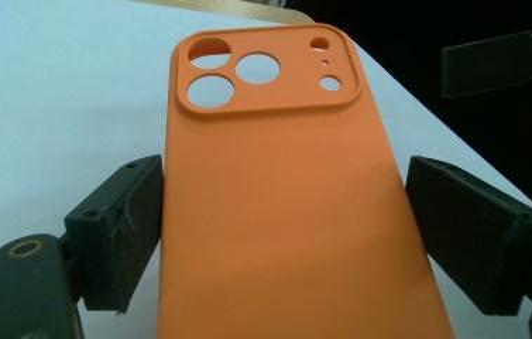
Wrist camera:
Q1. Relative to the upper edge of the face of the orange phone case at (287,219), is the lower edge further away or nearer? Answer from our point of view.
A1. Nearer

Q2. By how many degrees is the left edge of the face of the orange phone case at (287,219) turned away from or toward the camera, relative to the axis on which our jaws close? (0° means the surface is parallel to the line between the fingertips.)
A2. 0°

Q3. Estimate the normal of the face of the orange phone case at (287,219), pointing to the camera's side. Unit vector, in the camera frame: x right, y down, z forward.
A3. [0.04, -0.43, -0.90]

